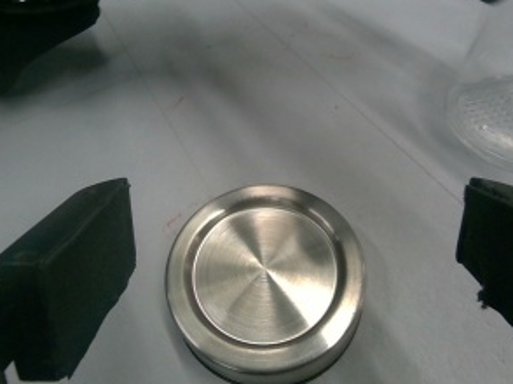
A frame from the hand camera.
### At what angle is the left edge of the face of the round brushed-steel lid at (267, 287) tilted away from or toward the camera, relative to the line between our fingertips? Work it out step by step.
Normal (right, down, forward): x=-0.10, y=-0.56, z=-0.82
Line between the fingertips: x=1.00, y=0.01, z=-0.01
Result: 6 degrees away.

